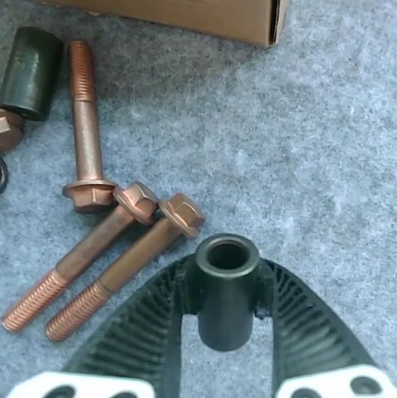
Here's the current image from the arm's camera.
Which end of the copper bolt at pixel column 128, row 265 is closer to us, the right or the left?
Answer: the right end
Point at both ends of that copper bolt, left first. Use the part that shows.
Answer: column 49, row 338 and column 194, row 204
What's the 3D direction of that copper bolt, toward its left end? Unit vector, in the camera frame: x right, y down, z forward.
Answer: (-0.73, 0.68, 0.13)
